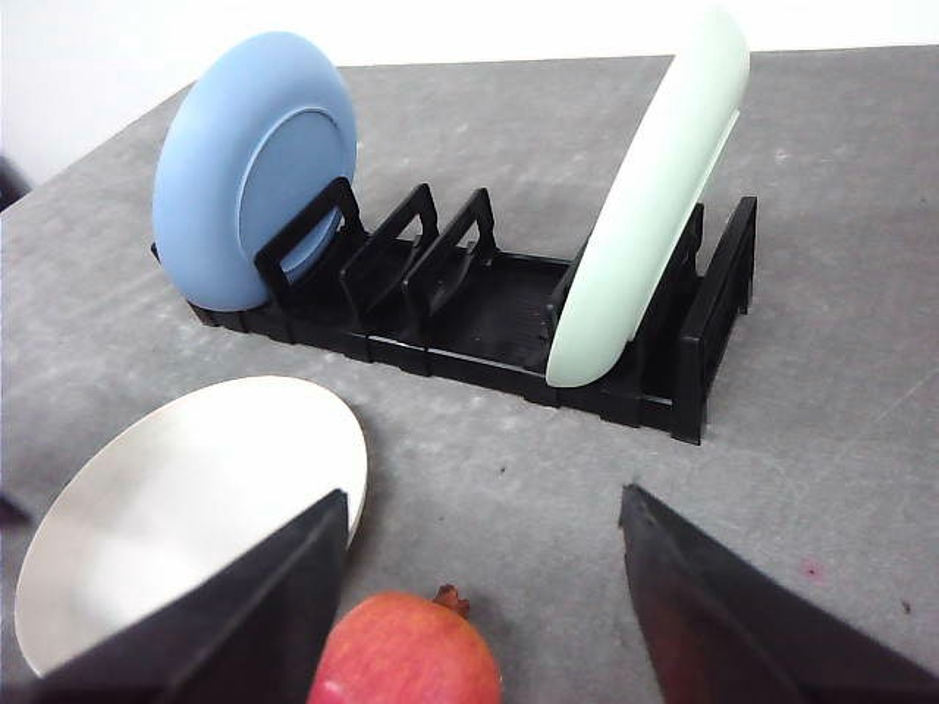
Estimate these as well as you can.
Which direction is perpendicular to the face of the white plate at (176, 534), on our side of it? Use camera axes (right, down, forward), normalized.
(-0.26, -0.69, -0.67)
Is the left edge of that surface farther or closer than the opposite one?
farther
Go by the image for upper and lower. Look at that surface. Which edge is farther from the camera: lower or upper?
the upper edge
